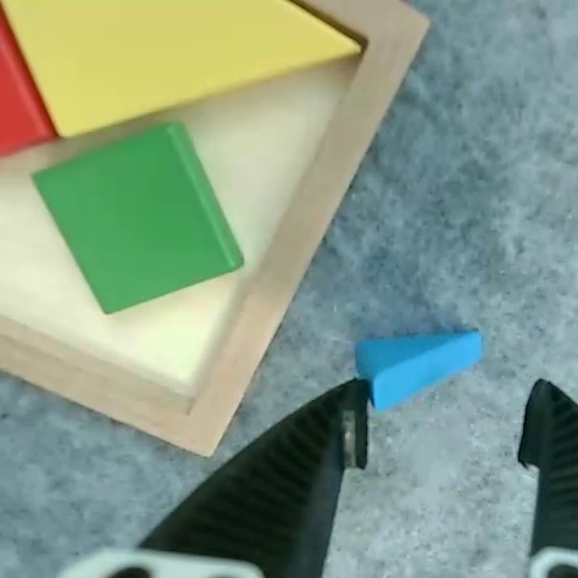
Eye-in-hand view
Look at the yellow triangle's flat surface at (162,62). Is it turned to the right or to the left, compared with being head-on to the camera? left
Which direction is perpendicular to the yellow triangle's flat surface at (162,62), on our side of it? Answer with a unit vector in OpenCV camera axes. (-0.16, 0.26, -0.95)
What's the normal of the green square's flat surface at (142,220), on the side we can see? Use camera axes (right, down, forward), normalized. (-0.16, 0.27, -0.95)
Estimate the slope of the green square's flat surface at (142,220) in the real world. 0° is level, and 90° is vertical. 1 deg
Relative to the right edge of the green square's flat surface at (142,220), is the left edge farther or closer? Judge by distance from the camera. farther
